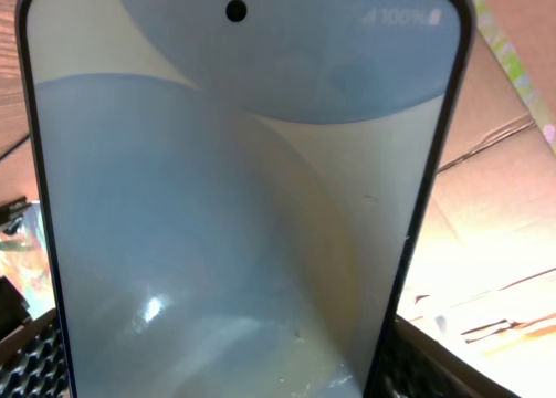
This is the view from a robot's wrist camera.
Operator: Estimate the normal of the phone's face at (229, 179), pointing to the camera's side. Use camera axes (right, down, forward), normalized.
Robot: [0.12, 0.36, -0.93]
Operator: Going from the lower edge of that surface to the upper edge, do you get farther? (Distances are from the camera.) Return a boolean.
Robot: false
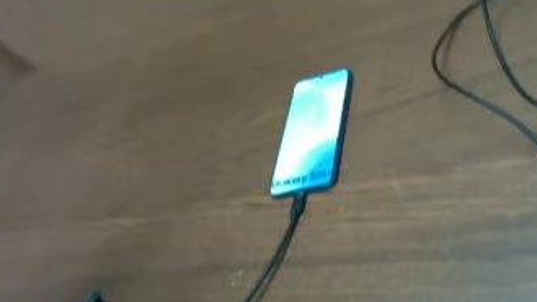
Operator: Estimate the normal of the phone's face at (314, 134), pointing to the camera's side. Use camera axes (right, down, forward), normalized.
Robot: [-0.56, -0.56, -0.60]
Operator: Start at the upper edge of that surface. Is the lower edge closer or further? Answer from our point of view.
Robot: closer
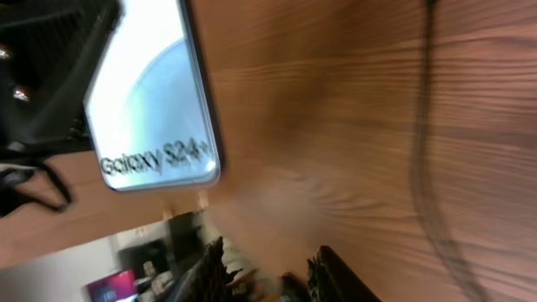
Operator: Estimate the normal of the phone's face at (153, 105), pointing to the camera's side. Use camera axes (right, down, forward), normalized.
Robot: [-0.41, 0.15, -0.90]
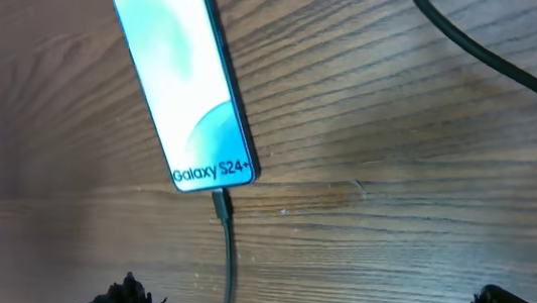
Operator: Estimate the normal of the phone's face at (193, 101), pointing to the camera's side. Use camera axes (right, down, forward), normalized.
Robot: [-0.49, 0.22, -0.84]
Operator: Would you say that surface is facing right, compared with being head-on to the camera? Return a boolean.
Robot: false
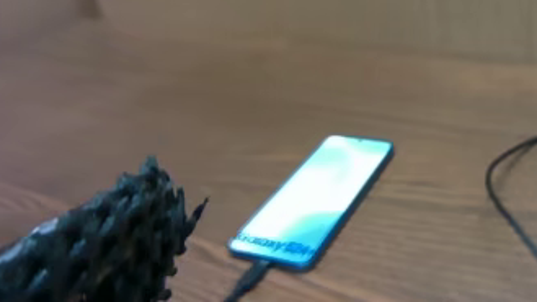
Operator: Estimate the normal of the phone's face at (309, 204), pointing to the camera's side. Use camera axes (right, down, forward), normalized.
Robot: [-0.23, -0.83, -0.51]
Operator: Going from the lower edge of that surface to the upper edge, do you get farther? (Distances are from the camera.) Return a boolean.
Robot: true
